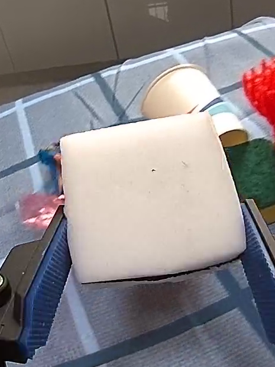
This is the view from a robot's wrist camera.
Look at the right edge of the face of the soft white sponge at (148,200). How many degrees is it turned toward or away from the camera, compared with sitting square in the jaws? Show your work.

Normal (right, down, forward): [-0.02, -0.37, -0.93]
Line between the fingertips: [1.00, 0.01, -0.03]
Result: 0°

